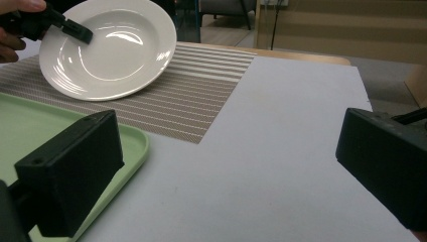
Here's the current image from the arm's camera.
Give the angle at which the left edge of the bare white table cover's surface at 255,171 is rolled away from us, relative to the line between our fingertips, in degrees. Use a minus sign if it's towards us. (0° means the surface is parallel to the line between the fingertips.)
2

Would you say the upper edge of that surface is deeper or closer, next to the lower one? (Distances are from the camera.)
deeper

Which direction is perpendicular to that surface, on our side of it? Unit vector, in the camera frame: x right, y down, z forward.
x=-0.03, y=-0.80, z=-0.59

